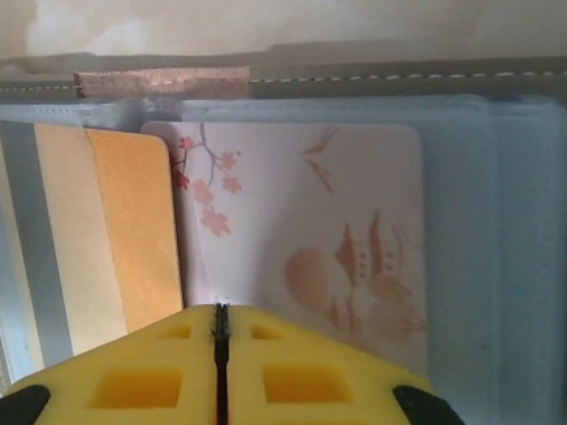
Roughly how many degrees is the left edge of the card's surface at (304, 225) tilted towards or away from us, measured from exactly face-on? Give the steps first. Normal (right, down, forward): (-0.23, 0.38, -0.90)
Result: 12° away.
